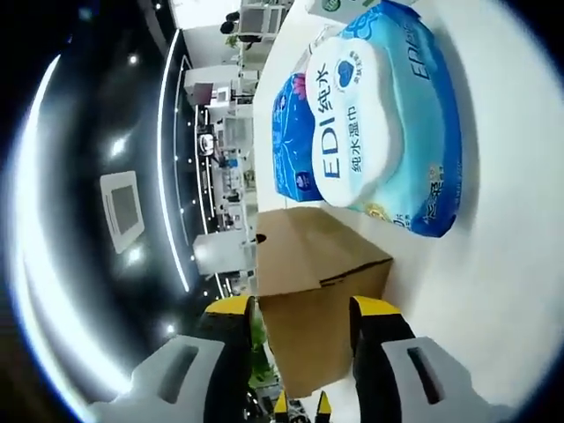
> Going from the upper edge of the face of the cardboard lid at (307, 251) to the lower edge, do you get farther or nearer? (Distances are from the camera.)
Nearer.
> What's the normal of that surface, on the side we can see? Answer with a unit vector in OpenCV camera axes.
(-0.03, -0.96, -0.29)
